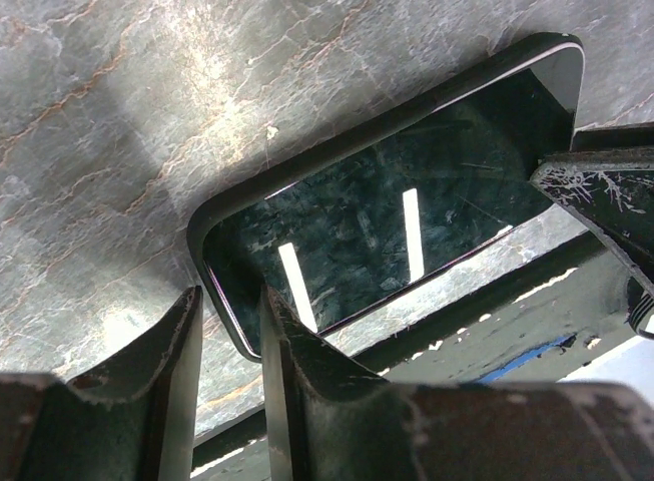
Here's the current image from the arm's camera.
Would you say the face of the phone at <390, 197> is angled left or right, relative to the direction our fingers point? Right
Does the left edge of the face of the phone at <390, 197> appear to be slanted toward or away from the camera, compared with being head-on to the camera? Toward
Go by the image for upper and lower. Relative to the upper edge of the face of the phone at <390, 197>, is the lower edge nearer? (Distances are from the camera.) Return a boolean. False
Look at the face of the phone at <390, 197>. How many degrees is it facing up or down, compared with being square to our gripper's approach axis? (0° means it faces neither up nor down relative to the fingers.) 21 deg up
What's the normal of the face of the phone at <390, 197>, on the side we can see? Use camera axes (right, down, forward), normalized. x=0.49, y=0.46, z=-0.74
